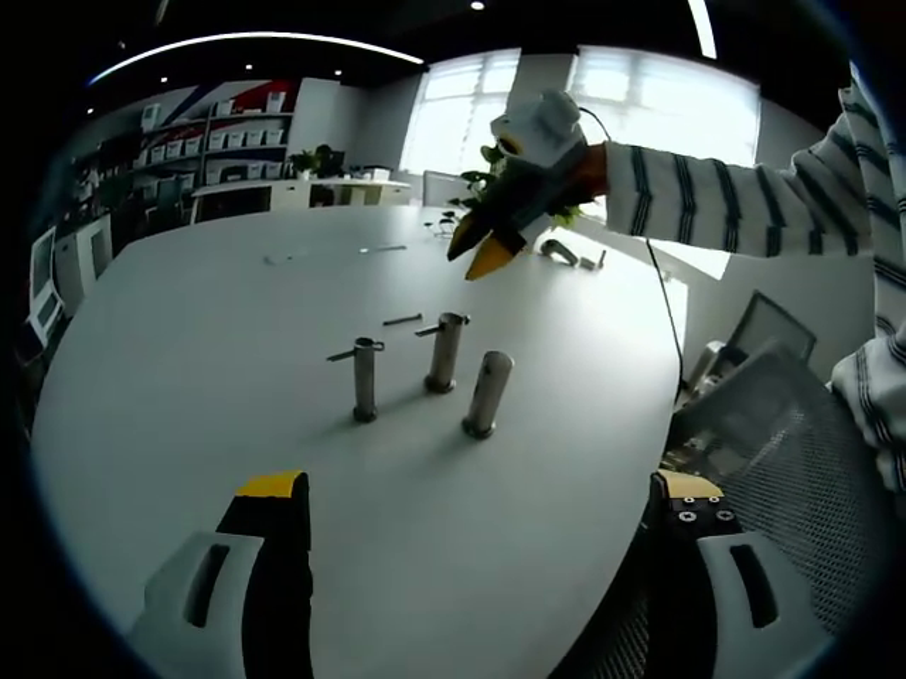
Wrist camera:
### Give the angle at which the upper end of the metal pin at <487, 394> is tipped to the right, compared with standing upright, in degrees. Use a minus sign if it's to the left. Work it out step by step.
Ends: upper <500, 352>; lower <474, 437>
Axis, lower to upper (right, down, forward): (0.16, -0.85, -0.51)
Up: (0.18, -0.84, -0.51)
Result: -1

